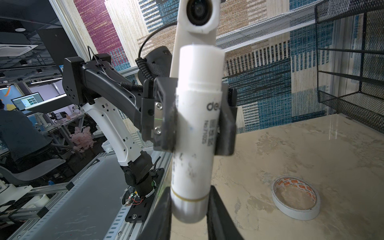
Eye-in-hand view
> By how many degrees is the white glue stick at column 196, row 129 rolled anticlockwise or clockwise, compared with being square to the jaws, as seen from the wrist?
5 degrees clockwise
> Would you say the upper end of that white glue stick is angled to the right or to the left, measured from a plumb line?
right
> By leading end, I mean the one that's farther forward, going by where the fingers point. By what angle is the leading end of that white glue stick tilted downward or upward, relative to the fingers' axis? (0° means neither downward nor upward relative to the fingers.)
73 degrees up
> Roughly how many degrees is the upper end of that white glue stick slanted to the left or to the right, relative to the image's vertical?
5 degrees right
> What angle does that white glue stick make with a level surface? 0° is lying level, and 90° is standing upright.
65 degrees
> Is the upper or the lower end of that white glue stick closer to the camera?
upper
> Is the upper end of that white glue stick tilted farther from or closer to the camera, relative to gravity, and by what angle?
10 degrees farther
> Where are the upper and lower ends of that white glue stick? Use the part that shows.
column 204, row 44 and column 188, row 222
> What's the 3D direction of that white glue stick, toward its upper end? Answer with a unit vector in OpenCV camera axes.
[0.09, -0.98, -0.18]
